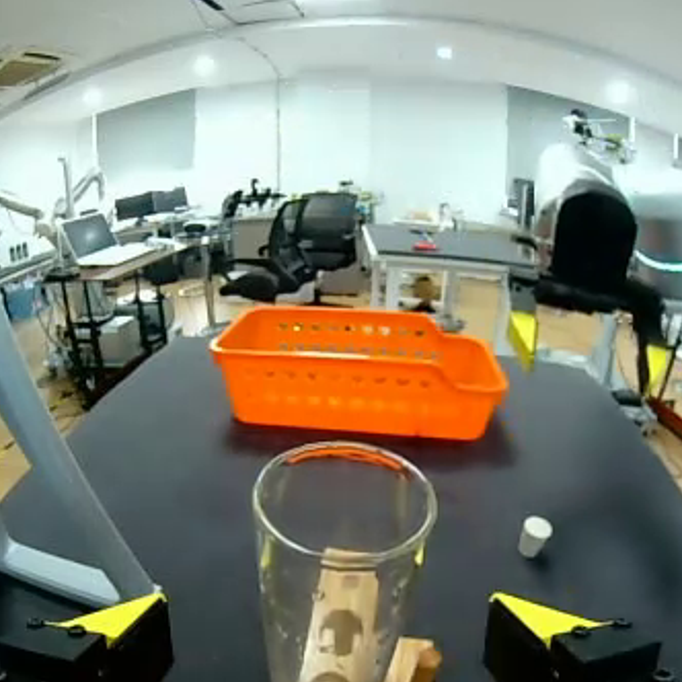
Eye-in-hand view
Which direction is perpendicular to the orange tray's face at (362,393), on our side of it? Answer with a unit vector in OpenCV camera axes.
x=-0.12, y=0.48, z=-0.87
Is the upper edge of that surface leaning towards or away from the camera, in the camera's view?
towards
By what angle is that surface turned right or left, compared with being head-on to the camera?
left by 6 deg
